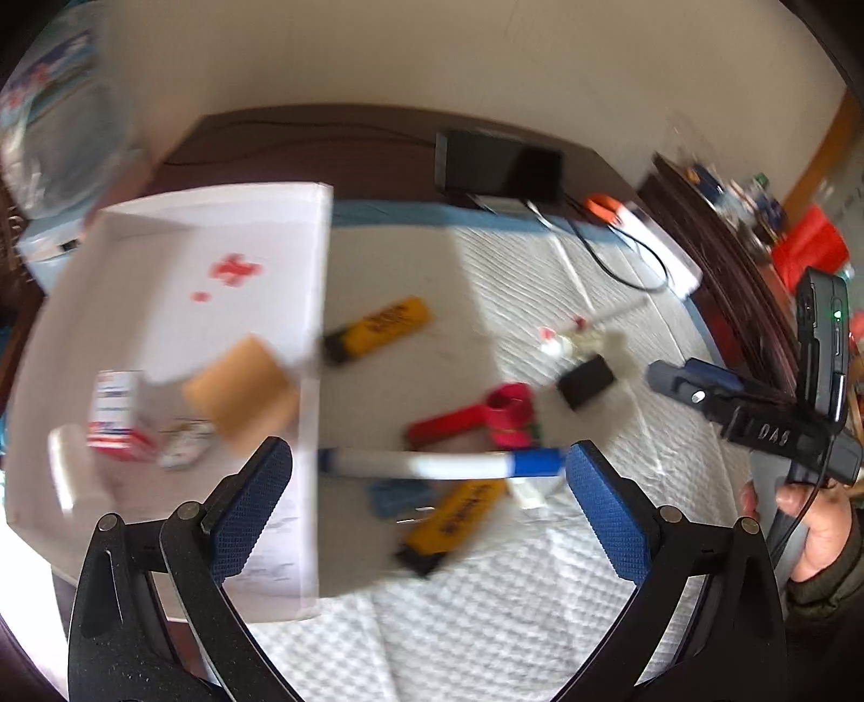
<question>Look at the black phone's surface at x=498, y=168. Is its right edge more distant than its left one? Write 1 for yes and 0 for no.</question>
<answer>1</answer>
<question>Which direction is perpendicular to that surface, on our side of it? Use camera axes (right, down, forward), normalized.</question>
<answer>x=0.31, y=0.54, z=-0.79</answer>
